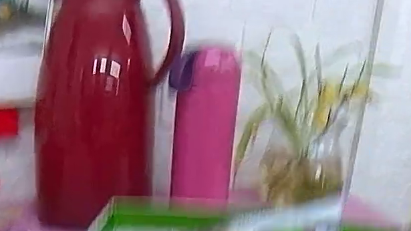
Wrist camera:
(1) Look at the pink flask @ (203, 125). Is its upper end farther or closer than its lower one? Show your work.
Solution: Ends: upper (206, 45); lower (202, 207)
Axis, lower to upper (right, down, forward): (0.01, -0.99, -0.14)
Result: Closer.
